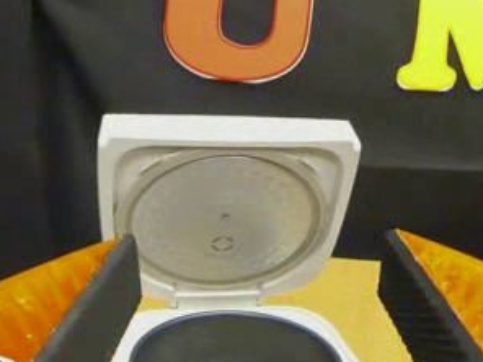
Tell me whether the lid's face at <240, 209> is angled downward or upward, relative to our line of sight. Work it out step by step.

Normal (right, down, forward): [0.14, 0.61, -0.78]
Result: downward

